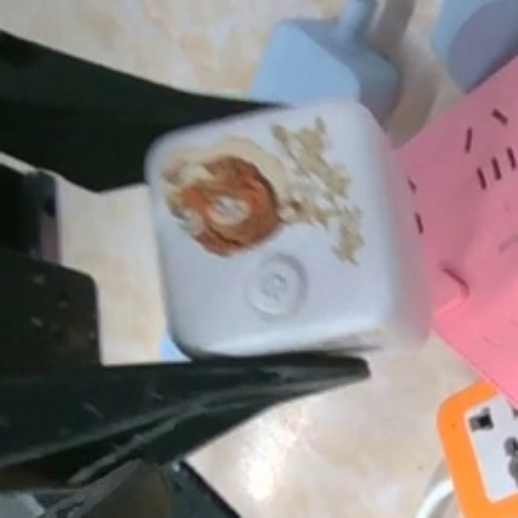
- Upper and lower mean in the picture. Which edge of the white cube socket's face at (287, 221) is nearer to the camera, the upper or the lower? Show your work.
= Normal (right, down, forward): [-0.29, -0.18, -0.94]
Result: Lower
